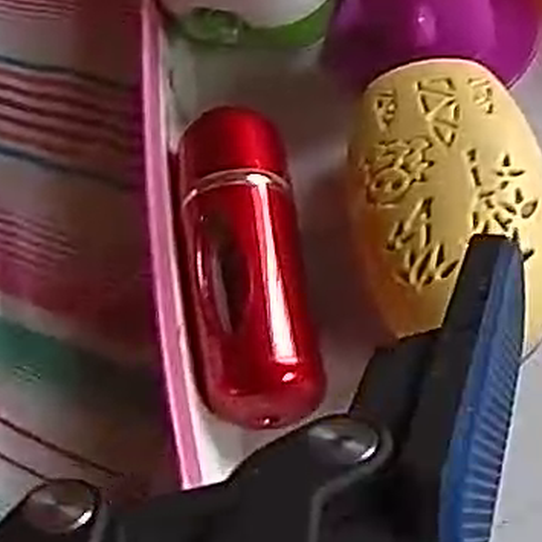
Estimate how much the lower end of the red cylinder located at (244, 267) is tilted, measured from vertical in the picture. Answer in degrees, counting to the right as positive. 9
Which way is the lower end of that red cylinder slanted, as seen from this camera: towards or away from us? towards
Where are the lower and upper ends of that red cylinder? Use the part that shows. (274, 427) and (222, 105)
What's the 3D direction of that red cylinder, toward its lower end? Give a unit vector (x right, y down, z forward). [0.14, 0.88, -0.46]
